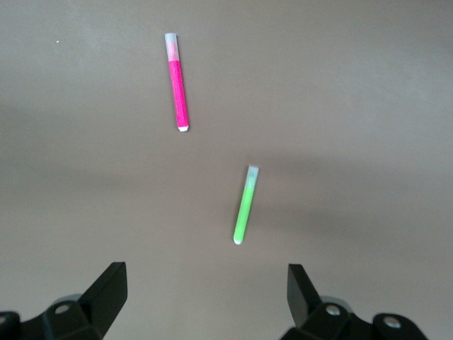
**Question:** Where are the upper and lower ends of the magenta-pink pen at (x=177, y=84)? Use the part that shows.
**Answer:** (x=170, y=32) and (x=184, y=131)

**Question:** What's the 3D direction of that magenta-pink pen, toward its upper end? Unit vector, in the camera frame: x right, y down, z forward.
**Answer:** x=-0.11, y=-0.96, z=-0.24

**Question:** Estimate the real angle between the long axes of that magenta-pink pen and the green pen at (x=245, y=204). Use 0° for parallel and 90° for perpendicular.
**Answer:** 17 degrees

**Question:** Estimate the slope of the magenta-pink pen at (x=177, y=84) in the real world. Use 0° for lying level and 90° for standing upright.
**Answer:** 1 degree

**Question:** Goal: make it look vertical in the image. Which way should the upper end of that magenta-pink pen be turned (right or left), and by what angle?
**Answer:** turn it right by 8 degrees

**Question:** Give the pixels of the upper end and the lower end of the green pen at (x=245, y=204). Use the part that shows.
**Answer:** (x=254, y=166) and (x=236, y=244)

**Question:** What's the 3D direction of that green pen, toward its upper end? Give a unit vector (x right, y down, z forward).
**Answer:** x=0.19, y=-0.95, z=-0.23

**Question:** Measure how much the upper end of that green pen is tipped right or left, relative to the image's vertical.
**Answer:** right by 13 degrees

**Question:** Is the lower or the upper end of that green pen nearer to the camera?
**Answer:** the upper end

